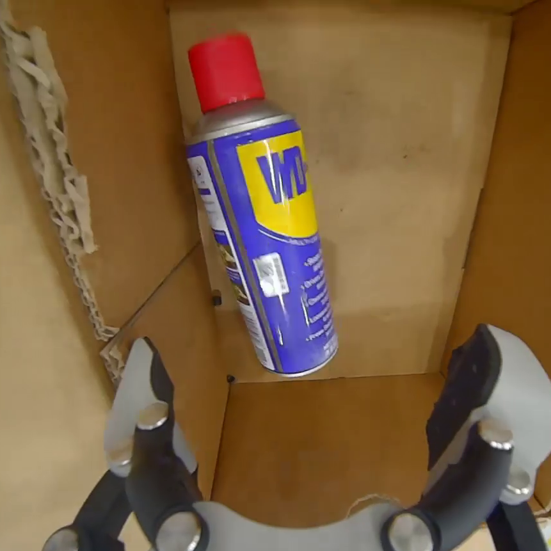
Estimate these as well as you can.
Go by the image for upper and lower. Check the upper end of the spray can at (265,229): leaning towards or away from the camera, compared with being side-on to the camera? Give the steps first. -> Ends: upper (219,36); lower (300,376)
Axis, lower to upper (right, down, forward): (-0.22, -0.92, -0.32)
Result: Towards the camera.
